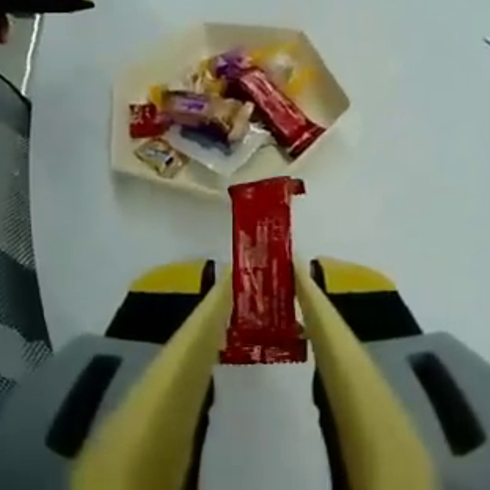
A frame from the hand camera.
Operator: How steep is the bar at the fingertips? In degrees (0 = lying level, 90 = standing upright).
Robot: 5 deg
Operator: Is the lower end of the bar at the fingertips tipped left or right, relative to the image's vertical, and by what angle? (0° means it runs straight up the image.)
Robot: 2 deg right
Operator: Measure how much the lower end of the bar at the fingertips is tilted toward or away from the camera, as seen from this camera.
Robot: 11 deg toward the camera
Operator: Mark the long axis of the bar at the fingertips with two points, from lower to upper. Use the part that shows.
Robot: (266, 364) and (258, 176)
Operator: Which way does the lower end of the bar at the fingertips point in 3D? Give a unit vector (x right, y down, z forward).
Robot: (0.01, 0.97, -0.25)
